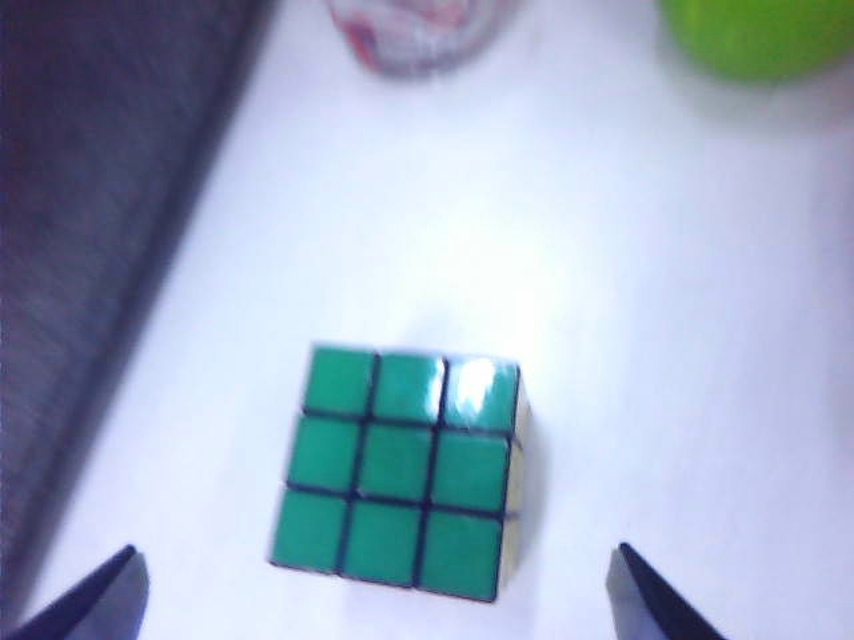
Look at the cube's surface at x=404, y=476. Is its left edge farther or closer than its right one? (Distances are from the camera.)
Farther.

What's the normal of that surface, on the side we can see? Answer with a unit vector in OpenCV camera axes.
[-0.19, -0.31, -0.93]

